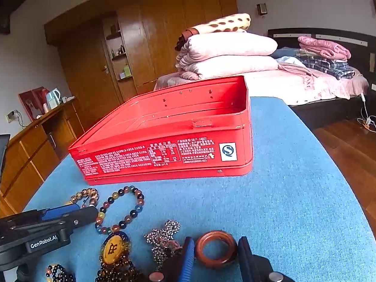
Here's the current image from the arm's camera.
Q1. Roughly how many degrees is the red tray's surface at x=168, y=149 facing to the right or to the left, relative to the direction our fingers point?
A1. 8 degrees to the left

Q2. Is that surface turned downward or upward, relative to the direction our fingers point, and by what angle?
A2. 31 degrees downward

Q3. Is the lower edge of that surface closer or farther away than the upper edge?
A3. farther away

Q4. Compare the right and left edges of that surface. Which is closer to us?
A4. the right edge

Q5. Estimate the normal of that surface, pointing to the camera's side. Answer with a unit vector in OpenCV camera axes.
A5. x=-0.24, y=0.47, z=-0.85

